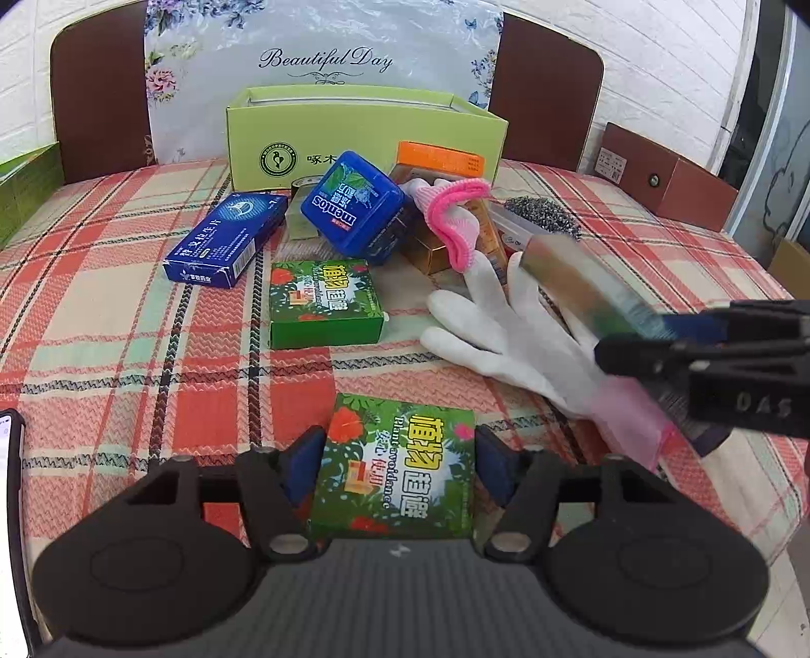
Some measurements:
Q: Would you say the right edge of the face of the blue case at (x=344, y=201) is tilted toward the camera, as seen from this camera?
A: yes
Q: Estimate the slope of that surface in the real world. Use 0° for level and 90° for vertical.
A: 56 degrees
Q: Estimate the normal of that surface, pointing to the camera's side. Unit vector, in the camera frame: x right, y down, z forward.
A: (-0.36, 0.03, -0.93)
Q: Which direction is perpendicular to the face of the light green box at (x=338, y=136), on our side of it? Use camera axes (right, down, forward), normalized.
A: (0.25, 0.69, -0.68)
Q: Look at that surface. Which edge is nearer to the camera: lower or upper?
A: upper
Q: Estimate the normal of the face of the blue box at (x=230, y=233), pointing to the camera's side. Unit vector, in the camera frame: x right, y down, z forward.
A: (0.13, -0.70, -0.70)
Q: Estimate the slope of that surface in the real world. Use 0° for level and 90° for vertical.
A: 1 degree
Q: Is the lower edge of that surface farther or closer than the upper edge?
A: closer
